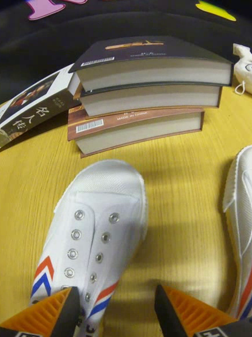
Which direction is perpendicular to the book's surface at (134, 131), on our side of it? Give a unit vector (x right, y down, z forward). (0.17, 0.75, -0.64)
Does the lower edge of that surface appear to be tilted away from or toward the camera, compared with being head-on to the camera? Away.
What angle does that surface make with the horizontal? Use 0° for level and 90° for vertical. 87 deg.
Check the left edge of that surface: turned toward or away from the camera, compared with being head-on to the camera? Toward.
